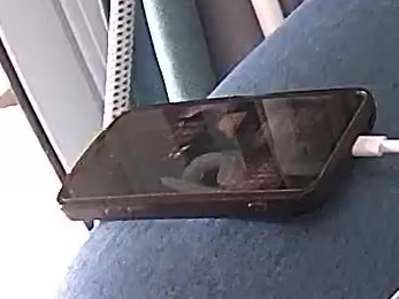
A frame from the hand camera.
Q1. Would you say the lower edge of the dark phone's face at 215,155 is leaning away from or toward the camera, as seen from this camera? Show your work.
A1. Normal (right, down, forward): x=-0.39, y=-0.78, z=-0.50
Result: toward

